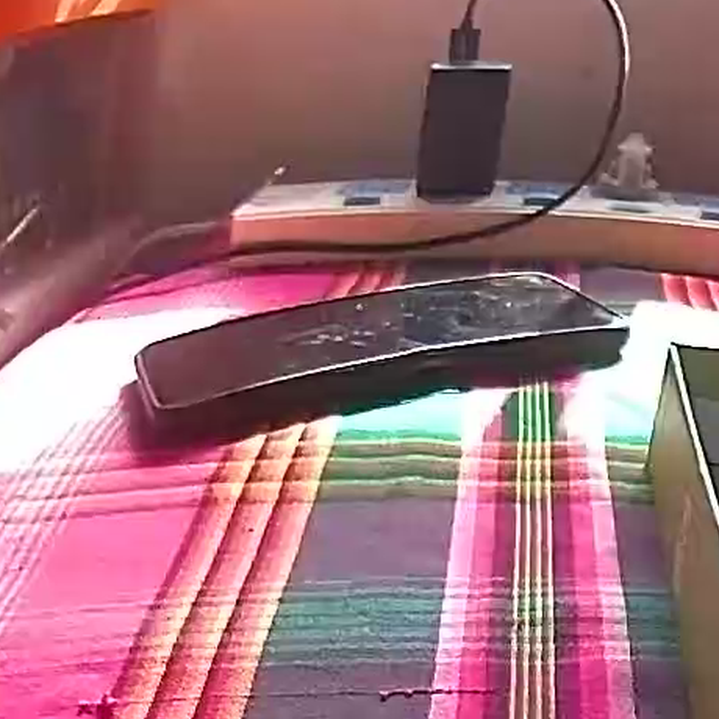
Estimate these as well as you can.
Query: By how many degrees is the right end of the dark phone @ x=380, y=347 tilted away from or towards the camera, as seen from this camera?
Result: 21° away.
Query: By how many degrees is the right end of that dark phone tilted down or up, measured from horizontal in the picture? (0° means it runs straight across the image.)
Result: 12° up.
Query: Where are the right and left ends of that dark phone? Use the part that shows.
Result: x=627, y=310 and x=140, y=410
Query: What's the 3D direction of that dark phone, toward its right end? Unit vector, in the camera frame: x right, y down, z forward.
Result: [0.94, -0.15, 0.32]
